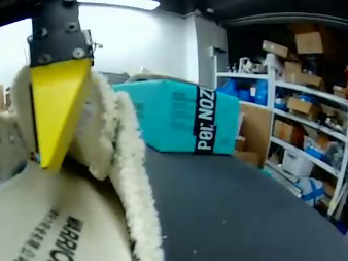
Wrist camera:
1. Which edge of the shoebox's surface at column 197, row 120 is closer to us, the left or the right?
left
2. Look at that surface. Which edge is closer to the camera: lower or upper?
upper
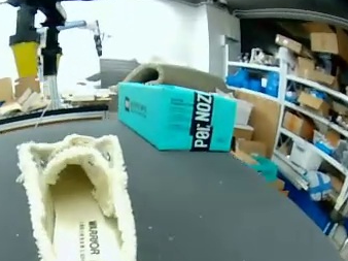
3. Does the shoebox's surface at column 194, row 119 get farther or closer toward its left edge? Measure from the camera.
closer
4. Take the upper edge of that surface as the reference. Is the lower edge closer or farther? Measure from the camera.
farther
